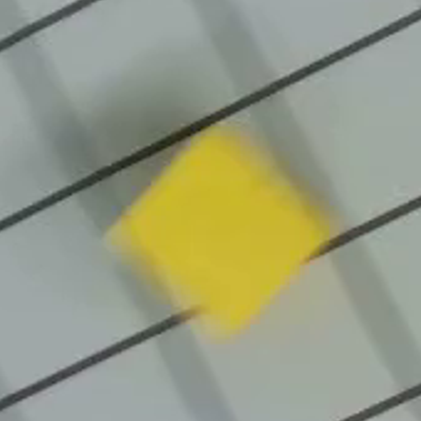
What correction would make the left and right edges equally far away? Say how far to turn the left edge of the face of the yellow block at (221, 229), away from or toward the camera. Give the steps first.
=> Normal (right, down, forward): (-0.14, -0.02, -0.99)
Result: turn it toward the camera by 7 deg
